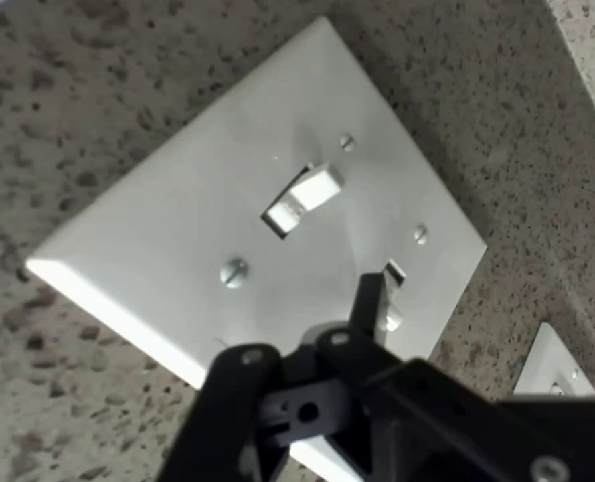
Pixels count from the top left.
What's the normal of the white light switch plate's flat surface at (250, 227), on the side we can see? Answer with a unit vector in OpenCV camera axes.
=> x=0.51, y=-0.09, z=-0.85
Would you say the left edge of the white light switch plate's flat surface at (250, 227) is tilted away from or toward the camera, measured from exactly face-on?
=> Toward
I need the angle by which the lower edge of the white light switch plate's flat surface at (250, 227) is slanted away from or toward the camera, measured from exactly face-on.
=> Toward by 7 deg
